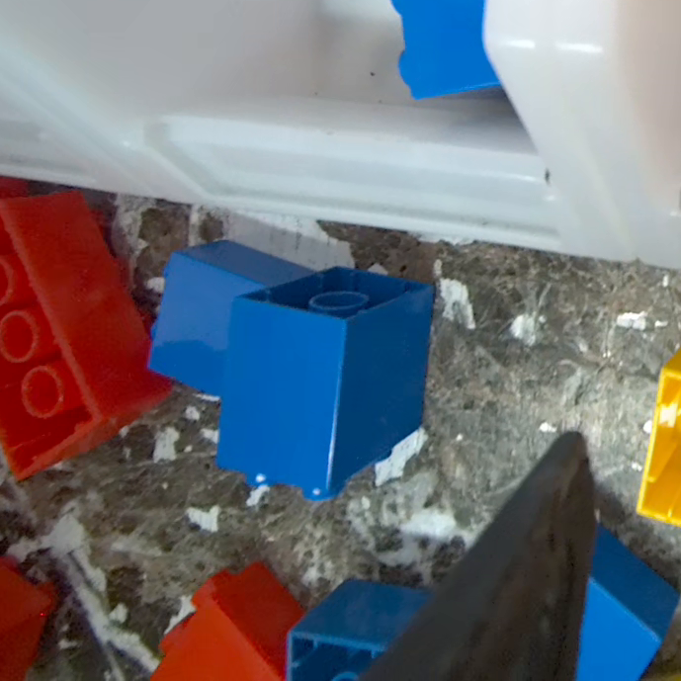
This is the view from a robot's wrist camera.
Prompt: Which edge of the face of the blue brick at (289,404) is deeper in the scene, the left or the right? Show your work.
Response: Normal (right, down, forward): x=-0.66, y=0.25, z=-0.71
Result: the left edge

